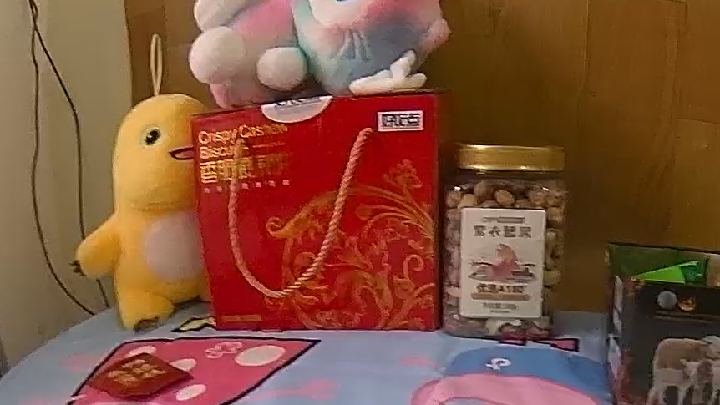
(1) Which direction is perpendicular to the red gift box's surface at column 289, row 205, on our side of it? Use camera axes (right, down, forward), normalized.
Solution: x=-0.27, y=0.19, z=-0.94
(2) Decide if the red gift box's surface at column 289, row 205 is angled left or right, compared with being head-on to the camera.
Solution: Left.
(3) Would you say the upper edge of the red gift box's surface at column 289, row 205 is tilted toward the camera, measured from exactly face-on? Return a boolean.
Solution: True
